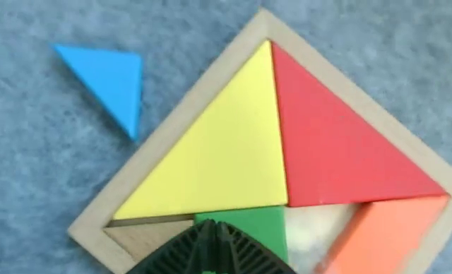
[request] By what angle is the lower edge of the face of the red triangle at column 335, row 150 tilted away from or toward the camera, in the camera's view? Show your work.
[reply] Normal (right, down, forward): (0.07, -0.18, -0.98)
Result: toward by 8°
